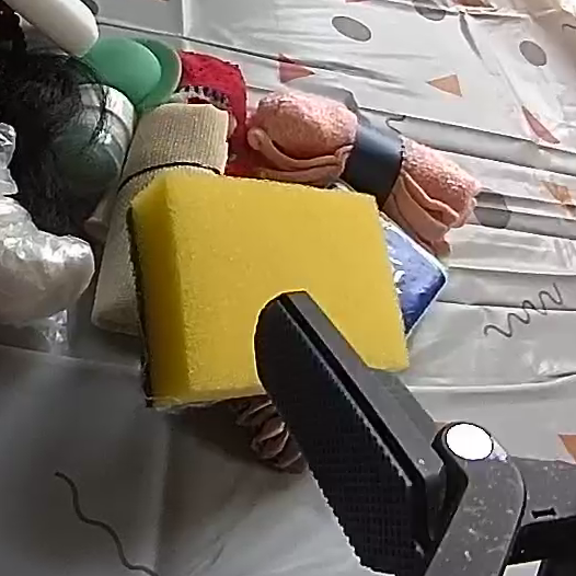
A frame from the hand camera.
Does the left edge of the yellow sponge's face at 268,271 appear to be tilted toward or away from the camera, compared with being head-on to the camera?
toward
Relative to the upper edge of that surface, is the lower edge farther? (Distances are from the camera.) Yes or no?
no
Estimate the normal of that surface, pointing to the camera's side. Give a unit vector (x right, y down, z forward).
x=0.65, y=-0.27, z=-0.71
